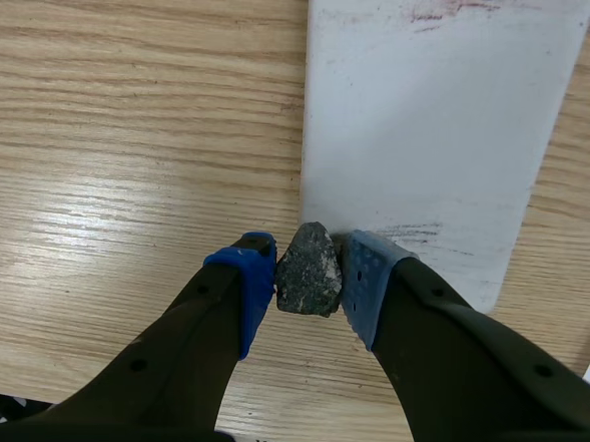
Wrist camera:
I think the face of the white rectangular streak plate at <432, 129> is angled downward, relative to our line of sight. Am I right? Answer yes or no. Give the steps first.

Normal (right, down, forward): x=-0.08, y=0.39, z=-0.92
Result: yes

